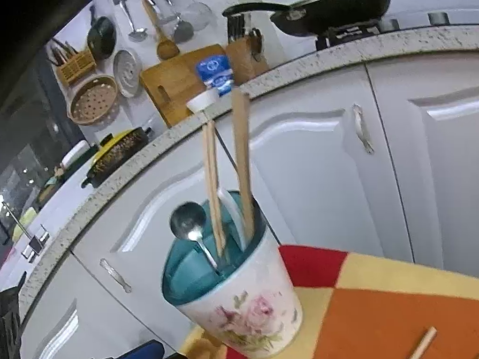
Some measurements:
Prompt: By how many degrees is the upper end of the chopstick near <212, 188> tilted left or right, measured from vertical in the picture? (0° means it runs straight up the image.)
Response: 6° left

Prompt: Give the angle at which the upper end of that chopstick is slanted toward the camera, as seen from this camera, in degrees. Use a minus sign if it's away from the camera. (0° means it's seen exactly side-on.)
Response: -3

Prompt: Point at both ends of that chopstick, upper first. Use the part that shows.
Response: <208, 120> and <222, 257>

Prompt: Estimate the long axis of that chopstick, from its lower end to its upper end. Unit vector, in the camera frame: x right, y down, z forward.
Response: [-0.13, -0.99, 0.06]

